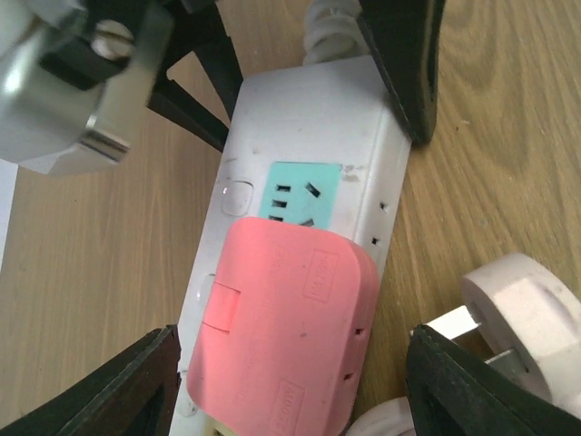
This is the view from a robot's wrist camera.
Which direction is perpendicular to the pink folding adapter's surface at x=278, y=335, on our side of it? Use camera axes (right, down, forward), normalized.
x=-0.55, y=-0.25, z=-0.80
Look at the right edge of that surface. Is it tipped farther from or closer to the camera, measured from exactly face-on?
closer to the camera
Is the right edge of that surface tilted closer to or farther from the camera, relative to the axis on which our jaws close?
closer to the camera
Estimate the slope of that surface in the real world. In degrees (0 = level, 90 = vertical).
2 deg
